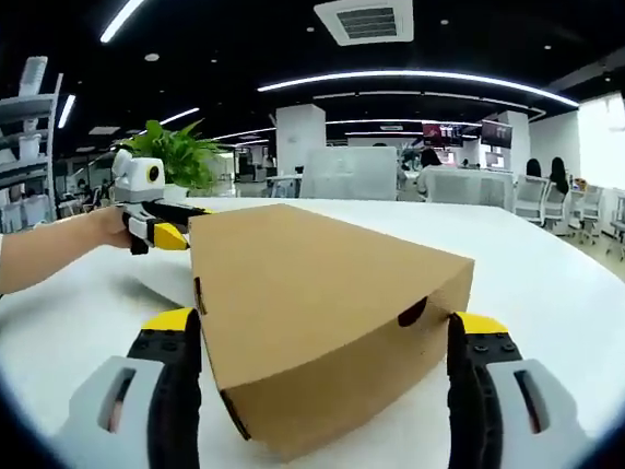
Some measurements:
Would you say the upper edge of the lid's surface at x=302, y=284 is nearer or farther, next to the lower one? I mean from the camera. farther
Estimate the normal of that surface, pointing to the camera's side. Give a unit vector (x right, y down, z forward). x=-0.04, y=-0.95, z=-0.30
